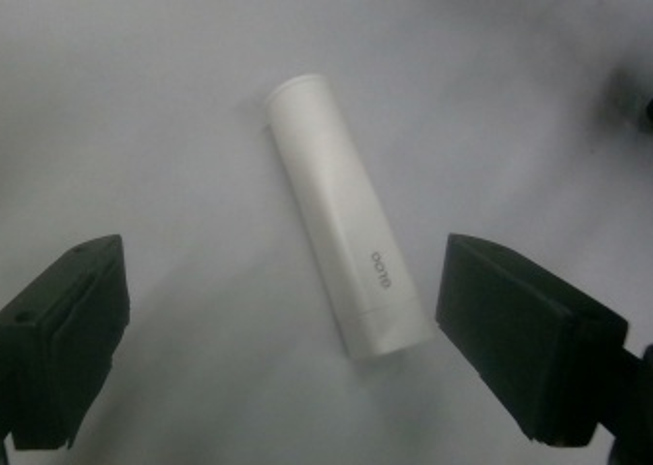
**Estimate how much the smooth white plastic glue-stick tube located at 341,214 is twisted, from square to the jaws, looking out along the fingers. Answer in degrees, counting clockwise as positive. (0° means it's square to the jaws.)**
-21

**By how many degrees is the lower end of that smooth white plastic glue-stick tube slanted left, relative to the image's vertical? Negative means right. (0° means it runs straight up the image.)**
-22

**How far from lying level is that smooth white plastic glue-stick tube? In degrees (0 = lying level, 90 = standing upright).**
1 deg

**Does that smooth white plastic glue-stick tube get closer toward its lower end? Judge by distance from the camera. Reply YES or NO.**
YES

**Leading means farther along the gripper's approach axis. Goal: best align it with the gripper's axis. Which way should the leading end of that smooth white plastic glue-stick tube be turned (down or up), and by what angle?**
turn it 55 deg down

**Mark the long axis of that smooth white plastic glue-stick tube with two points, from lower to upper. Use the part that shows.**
396,350 and 287,82

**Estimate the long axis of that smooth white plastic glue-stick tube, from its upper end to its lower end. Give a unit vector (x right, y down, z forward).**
[0.35, 0.91, -0.22]

